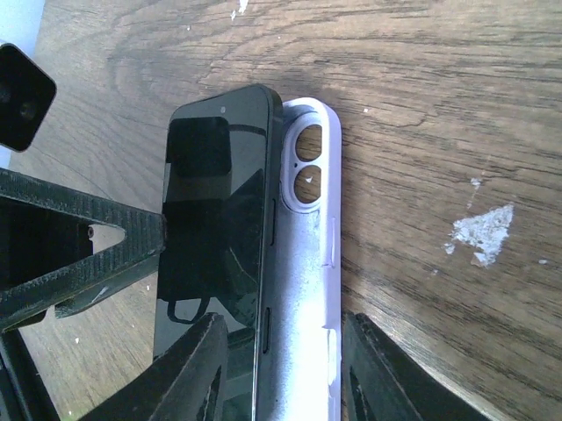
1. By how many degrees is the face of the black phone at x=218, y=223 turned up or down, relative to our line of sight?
Up by 3°
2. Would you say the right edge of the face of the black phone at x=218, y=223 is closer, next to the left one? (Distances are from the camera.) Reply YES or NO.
YES
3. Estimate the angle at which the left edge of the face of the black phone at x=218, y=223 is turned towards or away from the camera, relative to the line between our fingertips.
Away by 38°
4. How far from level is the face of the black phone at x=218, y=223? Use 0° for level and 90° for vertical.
2°
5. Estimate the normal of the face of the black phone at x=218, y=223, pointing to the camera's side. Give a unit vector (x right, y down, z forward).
(-0.62, -0.06, -0.78)
